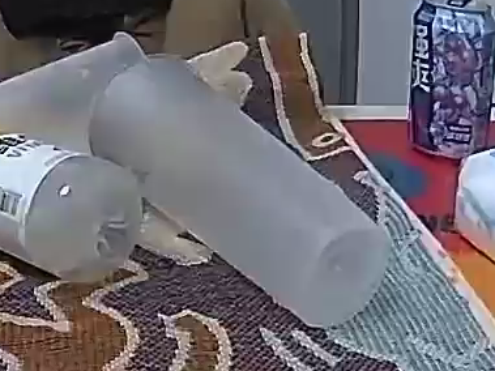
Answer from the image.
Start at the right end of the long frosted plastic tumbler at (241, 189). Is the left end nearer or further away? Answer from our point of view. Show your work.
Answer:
Ends: left (111, 78); right (363, 306)
Axis, right to left (right, down, forward): x=-0.59, y=-0.51, z=0.63
Result: Further away.
